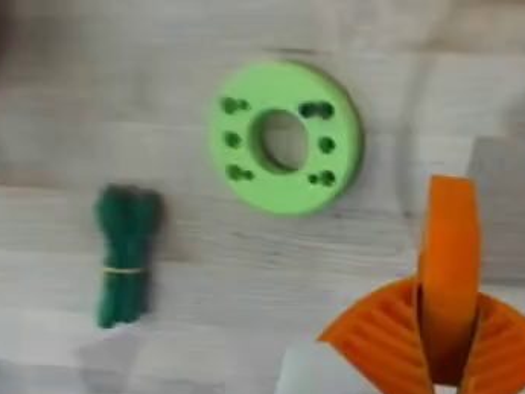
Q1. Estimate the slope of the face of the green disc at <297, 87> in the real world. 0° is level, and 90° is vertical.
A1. 0°

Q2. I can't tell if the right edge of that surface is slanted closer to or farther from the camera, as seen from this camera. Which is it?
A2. Closer

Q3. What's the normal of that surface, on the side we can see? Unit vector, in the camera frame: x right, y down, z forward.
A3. [-0.39, 0.21, -0.89]

